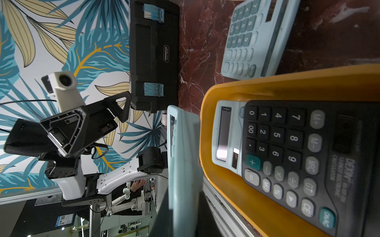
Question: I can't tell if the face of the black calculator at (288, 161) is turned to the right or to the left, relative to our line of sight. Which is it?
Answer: Left.

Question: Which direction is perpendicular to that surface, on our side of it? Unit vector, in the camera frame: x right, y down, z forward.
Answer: (-0.84, 0.07, -0.54)

